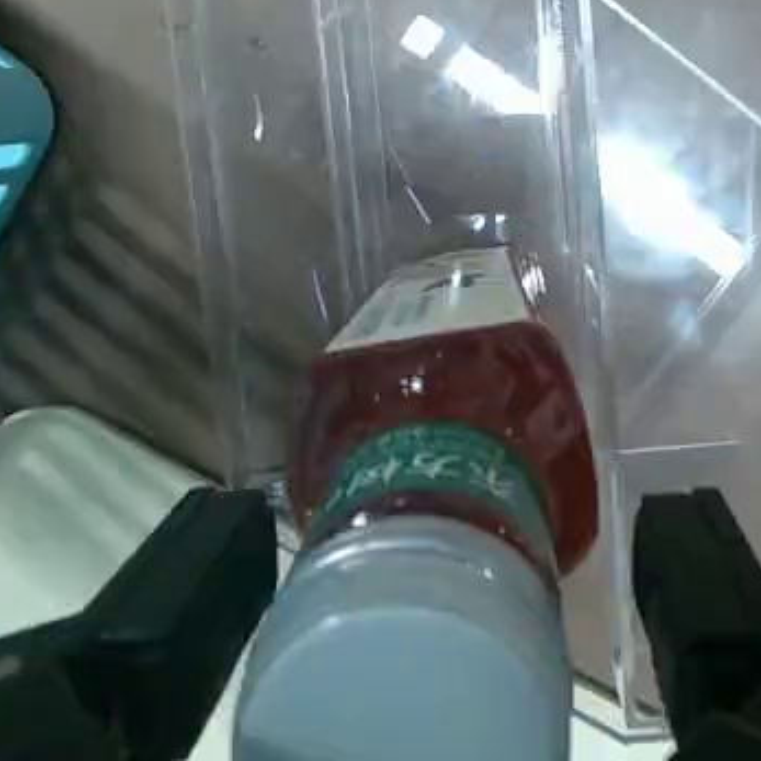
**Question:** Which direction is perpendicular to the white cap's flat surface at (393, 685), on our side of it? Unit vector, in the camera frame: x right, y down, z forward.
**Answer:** x=-0.14, y=0.19, z=-0.97

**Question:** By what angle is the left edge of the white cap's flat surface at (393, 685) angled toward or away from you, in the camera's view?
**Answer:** 7 deg away

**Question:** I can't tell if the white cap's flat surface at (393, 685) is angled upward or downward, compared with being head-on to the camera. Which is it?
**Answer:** down

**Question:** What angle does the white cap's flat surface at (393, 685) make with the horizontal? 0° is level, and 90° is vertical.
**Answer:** 5 deg

